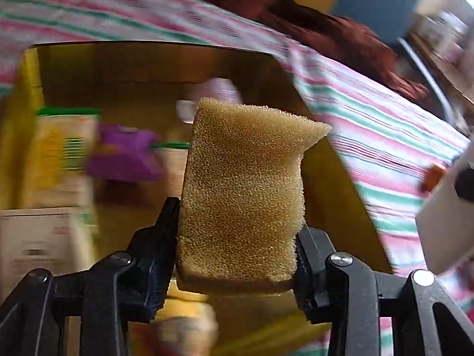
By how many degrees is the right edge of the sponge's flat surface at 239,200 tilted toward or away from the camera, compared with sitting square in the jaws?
2° toward
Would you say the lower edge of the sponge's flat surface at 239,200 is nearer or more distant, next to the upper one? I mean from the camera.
nearer
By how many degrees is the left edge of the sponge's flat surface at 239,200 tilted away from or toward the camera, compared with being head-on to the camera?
1° toward
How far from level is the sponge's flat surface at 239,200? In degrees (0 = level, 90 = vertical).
21°
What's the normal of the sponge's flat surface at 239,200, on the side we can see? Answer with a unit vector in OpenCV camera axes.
(0.01, -0.50, -0.87)
